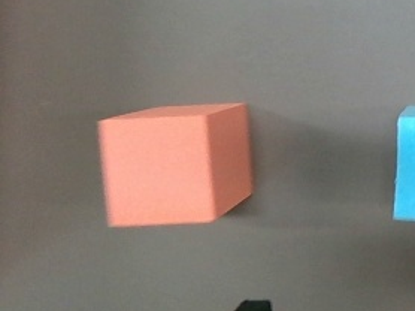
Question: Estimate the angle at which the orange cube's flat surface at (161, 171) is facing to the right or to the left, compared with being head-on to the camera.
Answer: 26 degrees left

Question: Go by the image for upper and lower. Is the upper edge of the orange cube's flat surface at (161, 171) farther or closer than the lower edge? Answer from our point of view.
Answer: closer

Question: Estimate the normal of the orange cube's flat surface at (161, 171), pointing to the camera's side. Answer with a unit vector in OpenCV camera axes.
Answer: x=-0.37, y=0.17, z=-0.91

